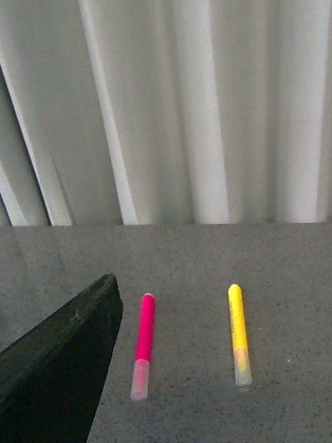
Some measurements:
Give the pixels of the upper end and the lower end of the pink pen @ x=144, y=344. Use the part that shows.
x=150, y=293 and x=138, y=400
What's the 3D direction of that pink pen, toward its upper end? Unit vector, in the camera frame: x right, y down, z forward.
(0.05, -0.57, 0.82)
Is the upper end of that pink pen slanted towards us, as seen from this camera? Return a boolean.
false
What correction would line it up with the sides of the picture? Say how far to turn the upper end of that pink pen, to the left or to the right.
turn it 6° left
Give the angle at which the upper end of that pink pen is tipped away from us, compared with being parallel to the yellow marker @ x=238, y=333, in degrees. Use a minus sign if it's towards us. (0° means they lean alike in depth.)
0
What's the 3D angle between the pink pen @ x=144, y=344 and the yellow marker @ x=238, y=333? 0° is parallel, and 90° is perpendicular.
1°
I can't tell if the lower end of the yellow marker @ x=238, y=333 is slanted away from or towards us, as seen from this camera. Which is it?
towards
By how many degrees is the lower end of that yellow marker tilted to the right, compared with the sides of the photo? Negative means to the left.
5
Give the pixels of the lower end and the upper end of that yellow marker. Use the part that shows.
x=243, y=385 and x=234, y=284
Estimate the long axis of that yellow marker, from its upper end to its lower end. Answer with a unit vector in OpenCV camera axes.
(-0.07, 0.57, -0.82)
